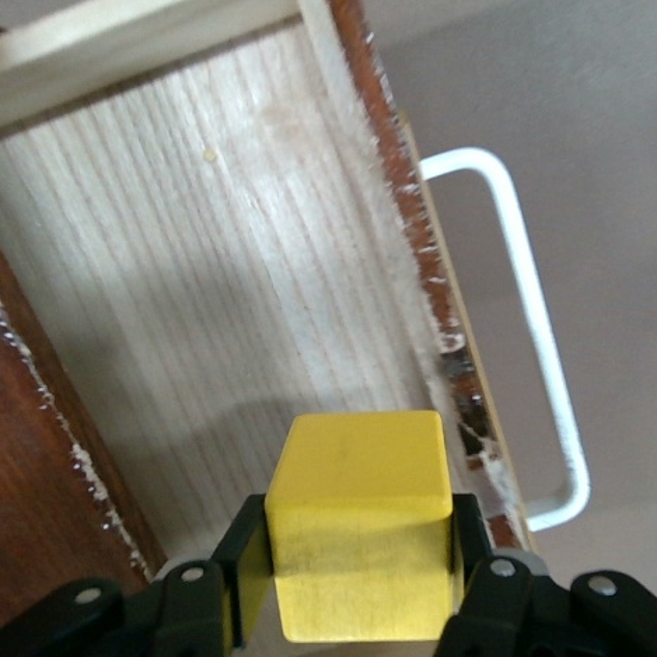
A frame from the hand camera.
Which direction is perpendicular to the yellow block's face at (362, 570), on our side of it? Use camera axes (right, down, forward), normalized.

(-0.13, 0.29, -0.95)

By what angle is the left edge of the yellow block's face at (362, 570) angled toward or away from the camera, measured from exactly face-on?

away from the camera by 5°

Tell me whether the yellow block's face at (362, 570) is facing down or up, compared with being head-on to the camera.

down

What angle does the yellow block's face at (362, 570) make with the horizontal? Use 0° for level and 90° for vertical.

3°

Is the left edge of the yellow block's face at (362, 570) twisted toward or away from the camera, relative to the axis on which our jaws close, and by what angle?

away from the camera by 1°

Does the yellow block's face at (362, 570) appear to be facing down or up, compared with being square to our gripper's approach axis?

down

